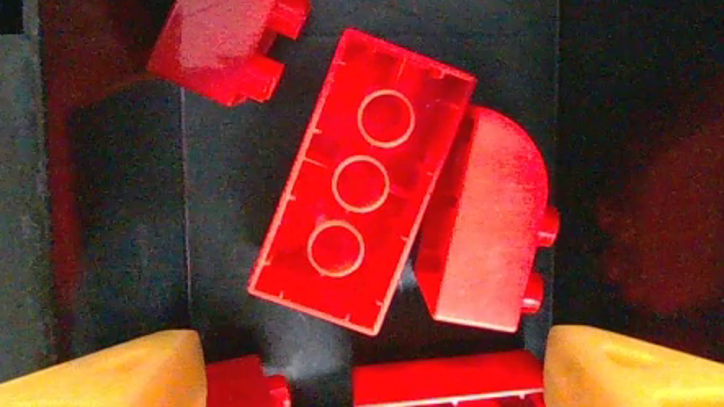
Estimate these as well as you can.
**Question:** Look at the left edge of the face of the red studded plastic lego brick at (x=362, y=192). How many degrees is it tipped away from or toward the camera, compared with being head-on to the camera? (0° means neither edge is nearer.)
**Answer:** 0 degrees.

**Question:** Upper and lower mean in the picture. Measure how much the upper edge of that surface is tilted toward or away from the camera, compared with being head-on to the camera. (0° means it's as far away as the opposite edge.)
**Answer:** 11 degrees toward.

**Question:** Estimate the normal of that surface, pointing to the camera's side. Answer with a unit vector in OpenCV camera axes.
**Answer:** x=0.01, y=0.21, z=-0.98

